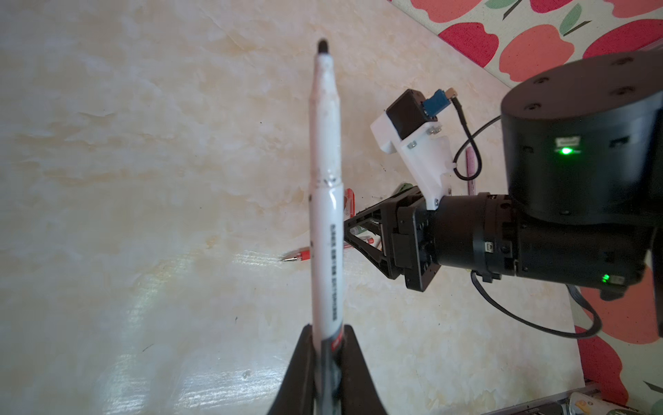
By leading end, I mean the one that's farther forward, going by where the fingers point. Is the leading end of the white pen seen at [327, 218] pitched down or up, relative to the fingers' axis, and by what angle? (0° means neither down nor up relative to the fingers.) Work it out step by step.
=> Ends: upper [324, 39]; lower [329, 414]
Axis, lower to upper (right, down, forward): [-0.01, -0.98, -0.20]
Fingers: [-0.03, -0.47, 0.88]
Result: Up by 74°.
